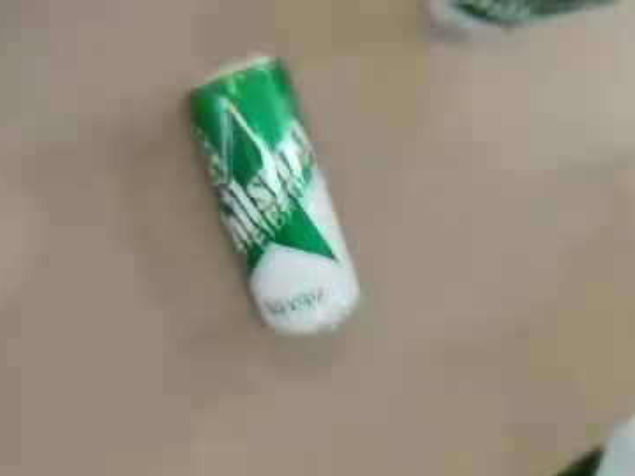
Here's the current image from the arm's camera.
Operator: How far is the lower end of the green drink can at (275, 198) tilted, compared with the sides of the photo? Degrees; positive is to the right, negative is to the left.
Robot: 18
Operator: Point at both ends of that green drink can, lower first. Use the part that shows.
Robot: (320, 331) and (233, 64)
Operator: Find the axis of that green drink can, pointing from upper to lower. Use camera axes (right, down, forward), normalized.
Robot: x=0.31, y=0.94, z=0.16
